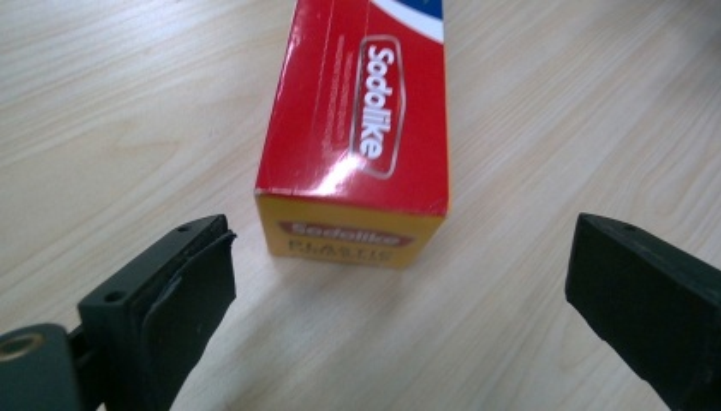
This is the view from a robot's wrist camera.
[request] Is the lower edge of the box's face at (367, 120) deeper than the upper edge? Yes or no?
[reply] No.
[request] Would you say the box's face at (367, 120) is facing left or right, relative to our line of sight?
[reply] Right.
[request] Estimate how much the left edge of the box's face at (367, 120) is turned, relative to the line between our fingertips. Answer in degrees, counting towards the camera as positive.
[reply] 8
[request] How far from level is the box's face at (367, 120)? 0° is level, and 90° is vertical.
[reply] 1 degree.
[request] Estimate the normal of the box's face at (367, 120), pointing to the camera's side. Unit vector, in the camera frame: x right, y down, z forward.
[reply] x=0.14, y=-0.39, z=-0.91
